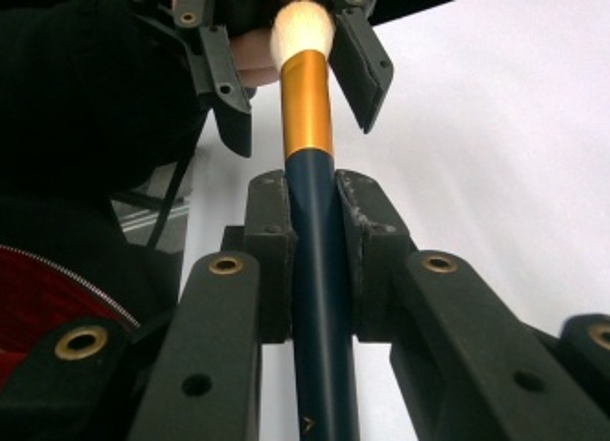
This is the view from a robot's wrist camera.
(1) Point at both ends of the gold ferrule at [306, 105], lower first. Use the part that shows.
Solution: [310, 157] and [302, 50]
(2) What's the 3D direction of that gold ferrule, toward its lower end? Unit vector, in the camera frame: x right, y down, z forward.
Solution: x=0.07, y=0.96, z=-0.26
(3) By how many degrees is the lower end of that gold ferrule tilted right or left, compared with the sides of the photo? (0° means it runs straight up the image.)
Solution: 4° right
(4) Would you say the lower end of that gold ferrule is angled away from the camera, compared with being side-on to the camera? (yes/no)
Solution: no
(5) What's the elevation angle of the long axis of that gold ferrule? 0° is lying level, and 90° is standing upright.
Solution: 28°
